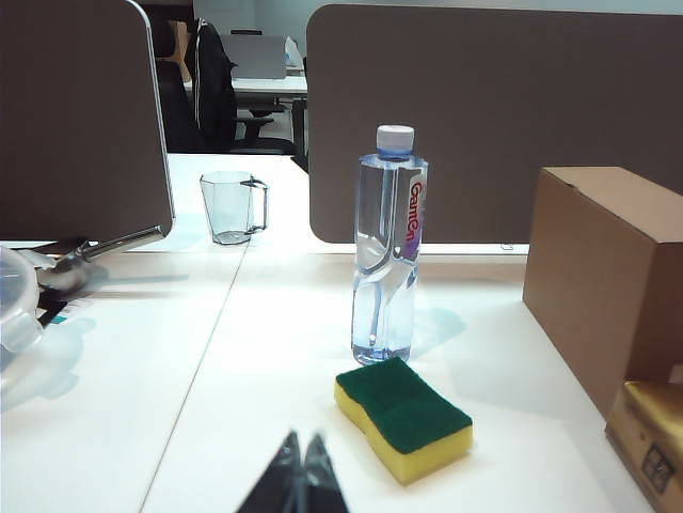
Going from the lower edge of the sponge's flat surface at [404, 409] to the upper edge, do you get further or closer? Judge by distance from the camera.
further
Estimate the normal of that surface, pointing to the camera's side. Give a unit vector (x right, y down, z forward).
[0.00, -0.92, -0.39]
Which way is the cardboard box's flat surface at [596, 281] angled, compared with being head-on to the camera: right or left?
left
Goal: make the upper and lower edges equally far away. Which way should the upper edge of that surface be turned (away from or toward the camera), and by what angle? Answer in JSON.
{"turn": "away", "degrees": 3}
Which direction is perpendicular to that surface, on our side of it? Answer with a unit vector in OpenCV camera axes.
[-1.00, 0.01, 0.03]
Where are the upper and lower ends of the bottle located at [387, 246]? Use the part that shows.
[394, 125] and [380, 365]
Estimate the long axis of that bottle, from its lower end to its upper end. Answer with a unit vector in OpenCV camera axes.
[0.01, -0.91, -0.41]
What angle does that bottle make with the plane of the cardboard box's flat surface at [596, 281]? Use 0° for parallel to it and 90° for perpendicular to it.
2°
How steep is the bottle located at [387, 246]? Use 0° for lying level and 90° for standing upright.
89°
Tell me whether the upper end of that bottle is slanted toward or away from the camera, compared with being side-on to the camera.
toward
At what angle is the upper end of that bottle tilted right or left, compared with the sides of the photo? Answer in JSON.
{"direction": "right", "degrees": 3}
